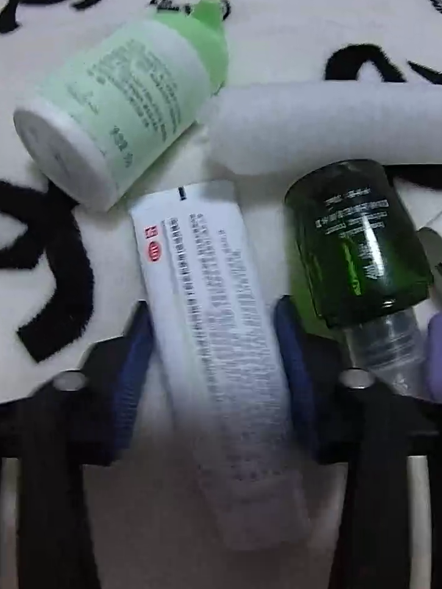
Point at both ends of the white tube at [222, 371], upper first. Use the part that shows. [180, 187] and [268, 548]
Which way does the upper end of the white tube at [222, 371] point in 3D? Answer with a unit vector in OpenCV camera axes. (-0.23, -0.93, 0.28)
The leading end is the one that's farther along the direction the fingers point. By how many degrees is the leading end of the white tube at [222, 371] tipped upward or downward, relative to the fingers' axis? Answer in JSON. {"direction": "up", "degrees": 47}
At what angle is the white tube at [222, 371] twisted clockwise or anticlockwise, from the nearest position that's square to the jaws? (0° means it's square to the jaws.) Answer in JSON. {"direction": "anticlockwise", "degrees": 18}
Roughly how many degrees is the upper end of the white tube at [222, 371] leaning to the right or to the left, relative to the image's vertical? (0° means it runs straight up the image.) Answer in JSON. {"direction": "left", "degrees": 14}
